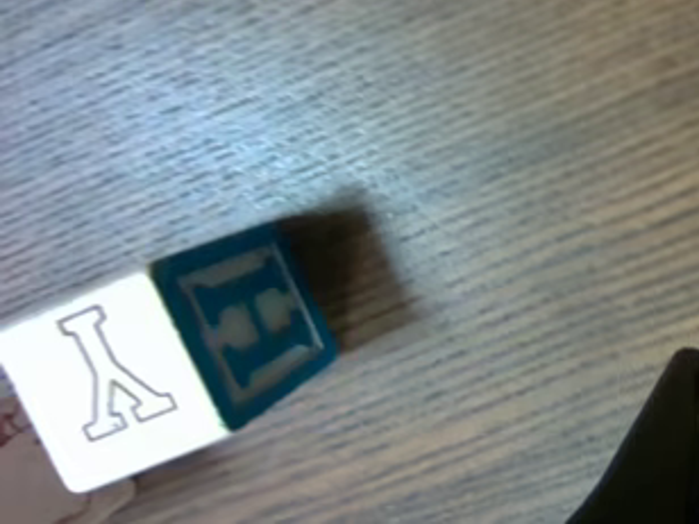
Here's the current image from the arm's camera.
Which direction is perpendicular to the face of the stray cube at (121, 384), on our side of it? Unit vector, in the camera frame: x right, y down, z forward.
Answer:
(-0.50, 0.29, -0.81)
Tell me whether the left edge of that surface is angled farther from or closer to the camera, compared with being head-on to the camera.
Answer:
farther
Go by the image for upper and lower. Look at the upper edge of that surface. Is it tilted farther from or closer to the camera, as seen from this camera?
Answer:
closer
